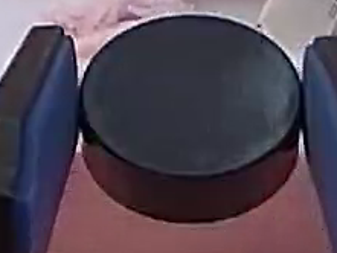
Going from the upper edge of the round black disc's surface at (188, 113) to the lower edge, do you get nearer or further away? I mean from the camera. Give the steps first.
Normal (right, down, forward): (-0.07, -0.62, -0.78)
Result: nearer
